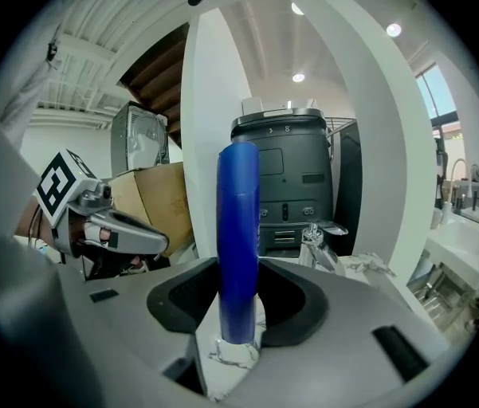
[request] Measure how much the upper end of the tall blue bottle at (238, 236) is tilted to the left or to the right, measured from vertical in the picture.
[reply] 0°
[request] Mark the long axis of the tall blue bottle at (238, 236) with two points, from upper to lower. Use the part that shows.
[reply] (238, 142) and (239, 343)
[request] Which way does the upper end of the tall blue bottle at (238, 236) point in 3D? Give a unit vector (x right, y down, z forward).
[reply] x=-0.01, y=-1.00, z=-0.03
